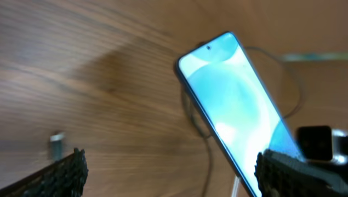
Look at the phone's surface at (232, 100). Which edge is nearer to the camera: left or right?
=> The left edge
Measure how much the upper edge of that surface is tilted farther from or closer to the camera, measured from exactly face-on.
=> 7 degrees farther from the camera
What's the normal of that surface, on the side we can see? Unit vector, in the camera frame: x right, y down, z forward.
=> (0.38, -0.11, -0.92)
